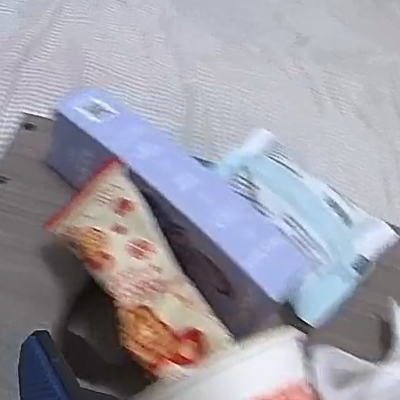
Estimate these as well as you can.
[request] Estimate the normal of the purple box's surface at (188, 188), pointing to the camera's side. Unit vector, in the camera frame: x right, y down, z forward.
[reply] (0.25, -0.68, -0.70)
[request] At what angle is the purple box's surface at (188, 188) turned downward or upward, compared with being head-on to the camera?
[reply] up by 45 deg
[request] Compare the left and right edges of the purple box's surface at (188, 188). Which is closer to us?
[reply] left
